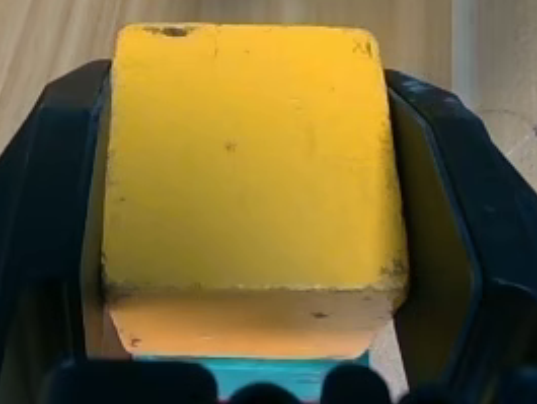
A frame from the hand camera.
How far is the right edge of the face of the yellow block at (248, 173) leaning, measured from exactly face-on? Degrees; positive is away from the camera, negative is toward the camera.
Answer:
4
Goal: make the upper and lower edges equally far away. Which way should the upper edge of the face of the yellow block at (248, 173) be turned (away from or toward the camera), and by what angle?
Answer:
Turn it toward the camera by 22°.
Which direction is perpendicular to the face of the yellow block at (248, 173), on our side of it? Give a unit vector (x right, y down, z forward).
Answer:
x=0.09, y=-0.34, z=-0.94
